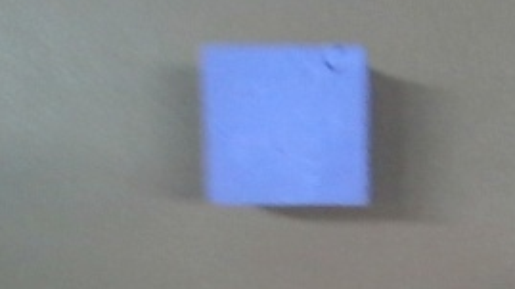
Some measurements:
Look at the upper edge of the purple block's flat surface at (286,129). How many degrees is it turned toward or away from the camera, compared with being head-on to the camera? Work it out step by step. Normal (right, down, forward): (-0.14, -0.08, -0.99)
Result: 6 degrees away
